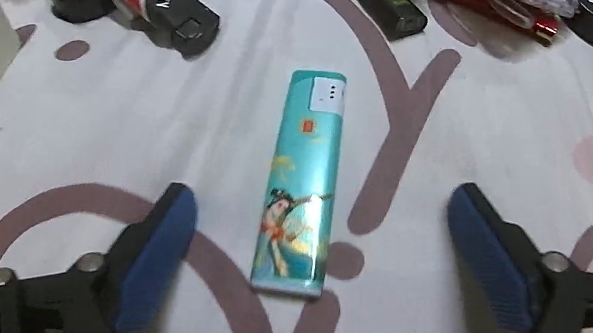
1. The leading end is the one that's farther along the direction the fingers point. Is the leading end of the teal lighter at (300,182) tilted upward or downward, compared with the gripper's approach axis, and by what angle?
up by 37 degrees
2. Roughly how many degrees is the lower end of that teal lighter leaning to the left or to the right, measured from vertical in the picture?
left by 8 degrees
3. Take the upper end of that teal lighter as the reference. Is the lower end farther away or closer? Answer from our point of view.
closer
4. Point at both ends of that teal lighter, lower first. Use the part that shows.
(285,295) and (316,69)
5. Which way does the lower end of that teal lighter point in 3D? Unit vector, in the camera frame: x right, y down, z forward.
[-0.13, 0.89, -0.43]
